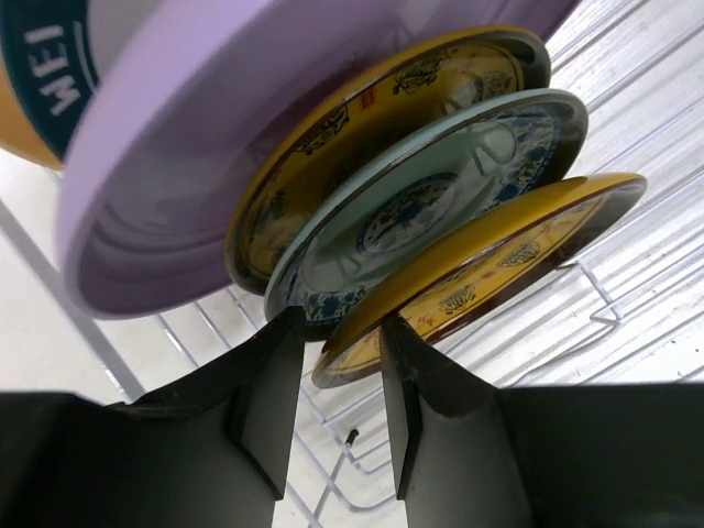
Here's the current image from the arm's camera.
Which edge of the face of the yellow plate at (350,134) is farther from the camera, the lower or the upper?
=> Lower.
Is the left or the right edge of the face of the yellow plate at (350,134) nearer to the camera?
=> Left.
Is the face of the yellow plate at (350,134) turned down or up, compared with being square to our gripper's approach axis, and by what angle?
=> 16° down.
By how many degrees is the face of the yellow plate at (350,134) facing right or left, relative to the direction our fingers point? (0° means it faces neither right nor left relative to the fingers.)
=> 32° right.
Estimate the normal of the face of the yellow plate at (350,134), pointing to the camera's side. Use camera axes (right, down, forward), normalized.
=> [0.52, 0.78, -0.36]
